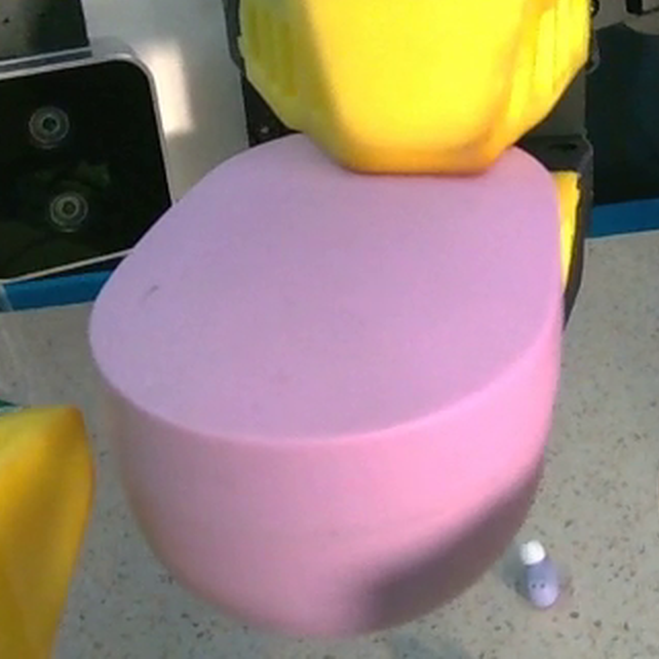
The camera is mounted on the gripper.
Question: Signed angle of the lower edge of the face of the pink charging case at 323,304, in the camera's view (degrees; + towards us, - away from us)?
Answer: 54

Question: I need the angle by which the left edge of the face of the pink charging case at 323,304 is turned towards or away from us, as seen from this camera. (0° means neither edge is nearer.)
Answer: 8° away

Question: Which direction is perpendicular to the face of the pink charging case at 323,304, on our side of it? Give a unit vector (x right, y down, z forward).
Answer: x=-0.08, y=-0.78, z=-0.62

